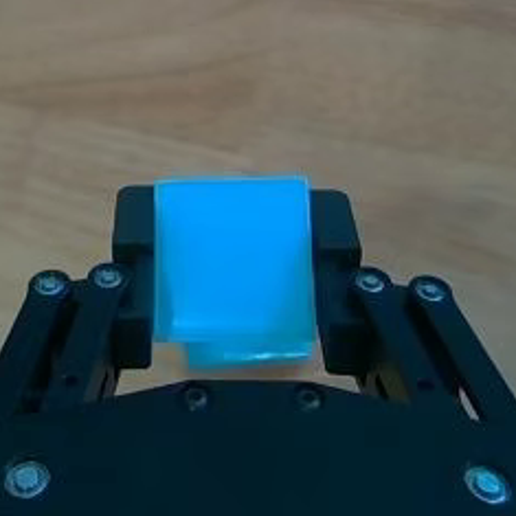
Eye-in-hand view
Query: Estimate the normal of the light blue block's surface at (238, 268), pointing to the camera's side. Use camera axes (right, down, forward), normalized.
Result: [-0.02, -0.14, -0.99]
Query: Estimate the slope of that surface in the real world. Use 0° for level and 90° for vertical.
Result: 5°
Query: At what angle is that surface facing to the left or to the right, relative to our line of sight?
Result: left by 3°
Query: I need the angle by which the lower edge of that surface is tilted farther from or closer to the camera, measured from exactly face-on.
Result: closer by 8°
